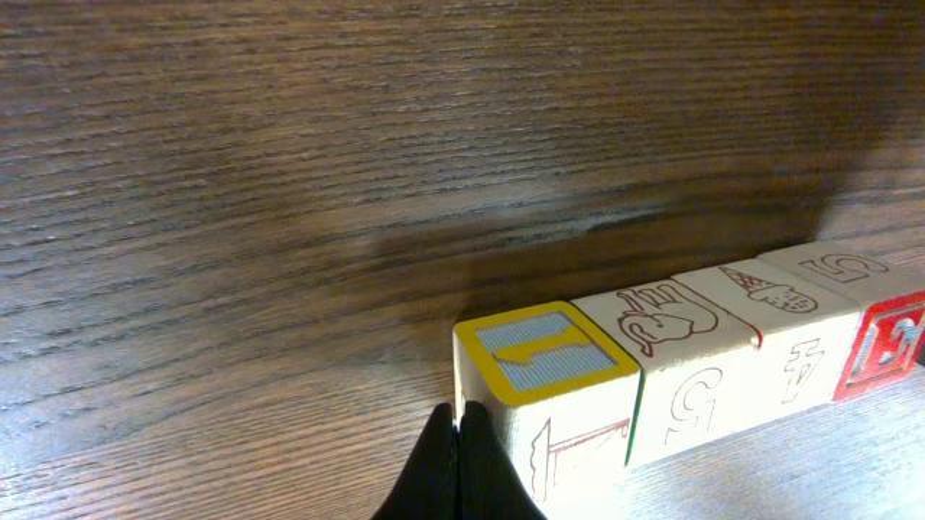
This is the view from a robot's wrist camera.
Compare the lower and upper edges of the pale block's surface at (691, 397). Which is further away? the lower edge
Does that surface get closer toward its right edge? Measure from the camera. no
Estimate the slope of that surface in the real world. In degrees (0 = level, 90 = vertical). 1°
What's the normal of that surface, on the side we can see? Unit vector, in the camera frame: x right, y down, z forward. (0.34, 0.37, -0.86)
